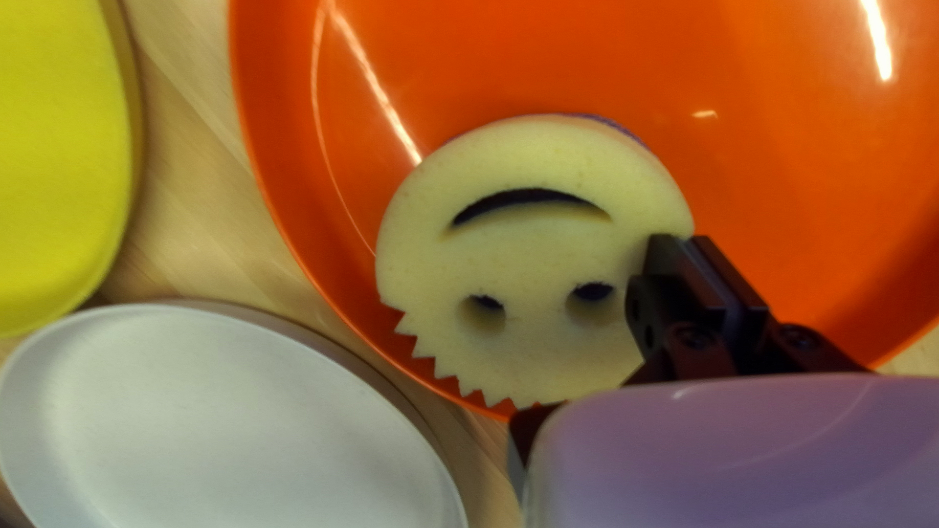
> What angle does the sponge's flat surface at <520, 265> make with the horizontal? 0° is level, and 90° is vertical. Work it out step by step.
Normal (right, down, forward): x=-0.11, y=0.50, z=-0.86
Up: x=-0.13, y=0.43, z=-0.89
Result: 4°
